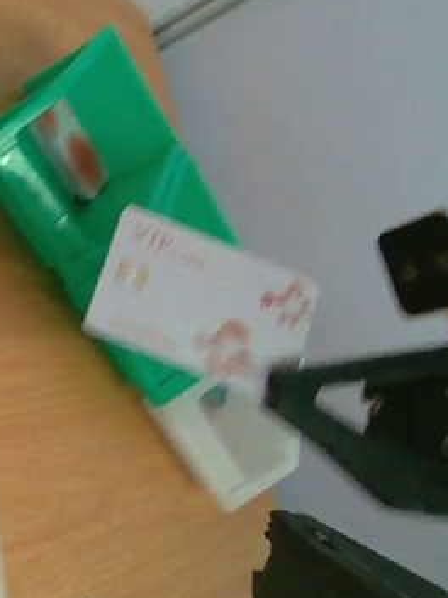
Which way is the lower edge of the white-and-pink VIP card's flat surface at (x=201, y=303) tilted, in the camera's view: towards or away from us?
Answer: Towards
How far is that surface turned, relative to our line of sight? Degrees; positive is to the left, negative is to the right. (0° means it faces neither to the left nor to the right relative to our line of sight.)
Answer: -26
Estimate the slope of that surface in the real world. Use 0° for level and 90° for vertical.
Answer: 40°
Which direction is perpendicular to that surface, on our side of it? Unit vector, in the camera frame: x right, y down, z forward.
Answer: (0.46, -0.20, -0.86)
